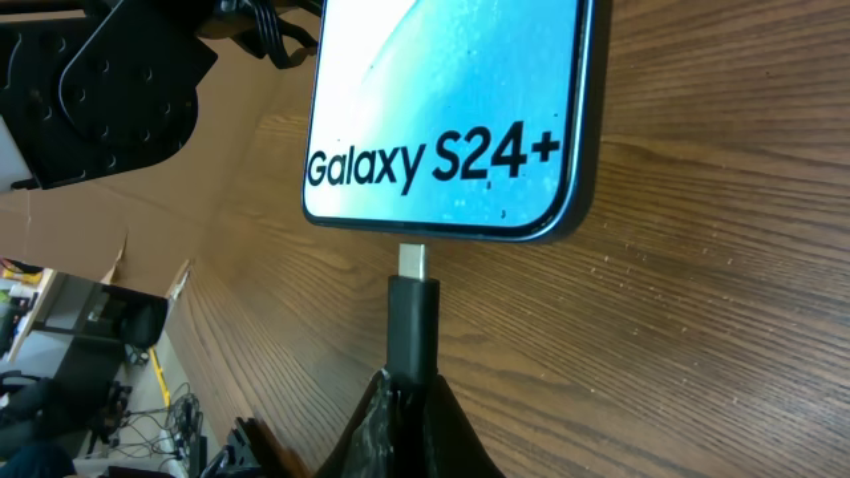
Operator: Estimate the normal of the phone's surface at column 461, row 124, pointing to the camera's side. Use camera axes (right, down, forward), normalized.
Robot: [-0.67, -0.11, -0.73]
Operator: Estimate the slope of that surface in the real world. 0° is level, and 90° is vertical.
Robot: 13 degrees
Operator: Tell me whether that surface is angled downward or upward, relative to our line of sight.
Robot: Upward
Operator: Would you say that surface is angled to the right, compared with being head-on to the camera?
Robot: No
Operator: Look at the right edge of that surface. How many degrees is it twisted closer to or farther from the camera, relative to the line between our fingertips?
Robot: Closer to the camera by 43 degrees
